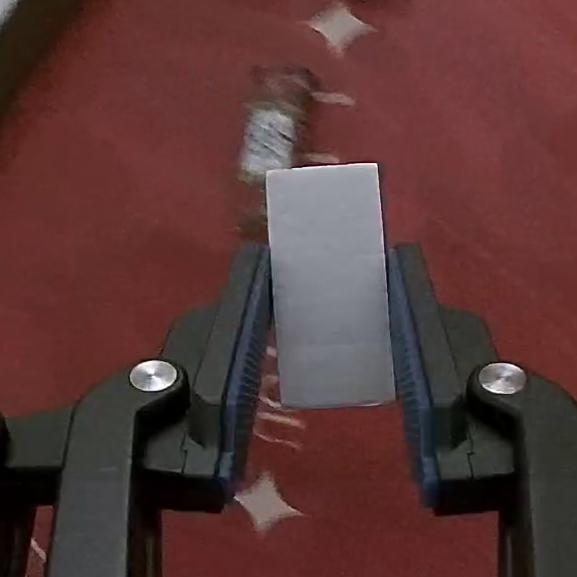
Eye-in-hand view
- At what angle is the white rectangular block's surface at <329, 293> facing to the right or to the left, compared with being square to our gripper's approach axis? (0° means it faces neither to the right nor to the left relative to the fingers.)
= 0 degrees.
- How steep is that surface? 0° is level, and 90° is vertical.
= 15 degrees.
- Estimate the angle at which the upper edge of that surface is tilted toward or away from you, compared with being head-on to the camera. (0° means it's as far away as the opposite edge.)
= 3 degrees toward.
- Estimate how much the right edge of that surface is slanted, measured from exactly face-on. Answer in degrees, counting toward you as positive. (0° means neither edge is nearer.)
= 0
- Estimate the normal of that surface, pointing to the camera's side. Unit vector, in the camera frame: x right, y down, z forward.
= (-0.07, 0.04, -1.00)
